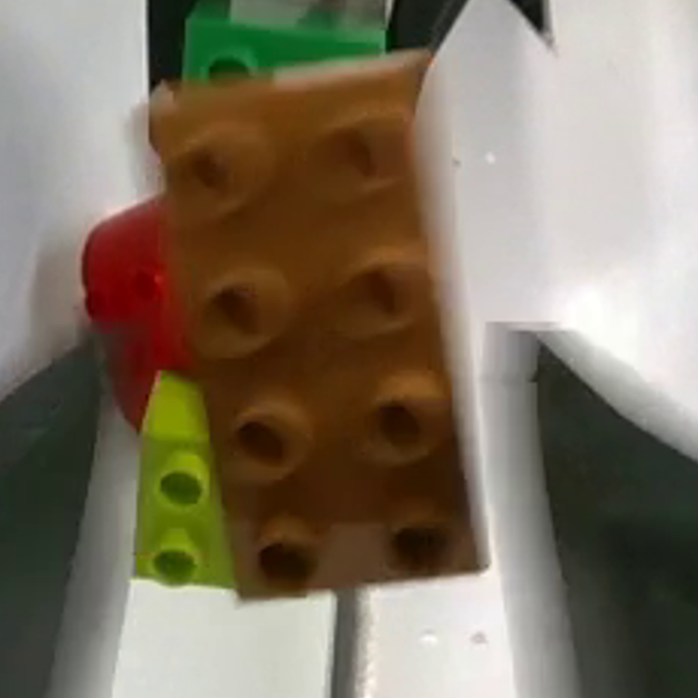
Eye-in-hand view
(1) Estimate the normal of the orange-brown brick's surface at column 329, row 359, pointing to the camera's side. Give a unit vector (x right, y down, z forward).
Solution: [-0.05, 0.27, -0.96]
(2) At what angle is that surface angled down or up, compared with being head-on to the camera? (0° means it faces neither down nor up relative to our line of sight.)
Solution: Down by 16 deg.
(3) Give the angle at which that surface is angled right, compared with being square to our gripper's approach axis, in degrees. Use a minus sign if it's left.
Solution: -3
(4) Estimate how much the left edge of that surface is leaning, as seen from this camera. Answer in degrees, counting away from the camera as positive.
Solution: 4
